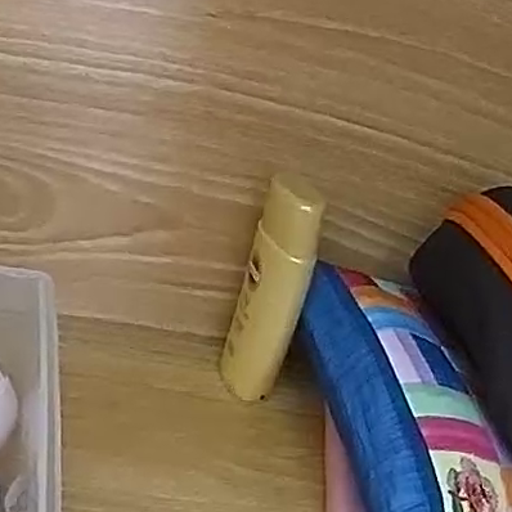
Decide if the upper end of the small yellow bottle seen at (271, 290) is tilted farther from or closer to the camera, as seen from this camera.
closer
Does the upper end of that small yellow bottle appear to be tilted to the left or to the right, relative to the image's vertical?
right
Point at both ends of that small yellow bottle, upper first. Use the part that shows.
(299, 181) and (236, 398)
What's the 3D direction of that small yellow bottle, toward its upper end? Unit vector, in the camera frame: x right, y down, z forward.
x=0.27, y=-0.89, z=-0.38
